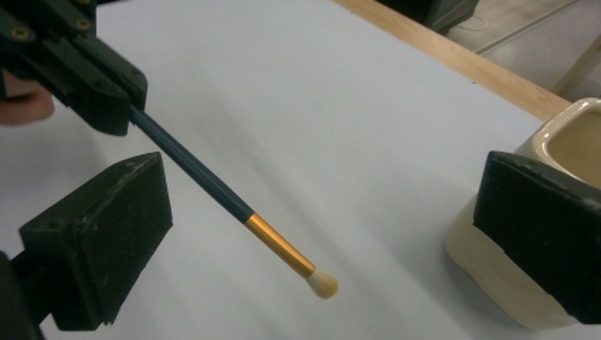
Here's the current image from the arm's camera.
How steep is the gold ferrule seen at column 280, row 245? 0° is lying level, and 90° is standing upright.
23 deg
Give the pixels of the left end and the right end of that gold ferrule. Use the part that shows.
column 249, row 218 and column 311, row 274
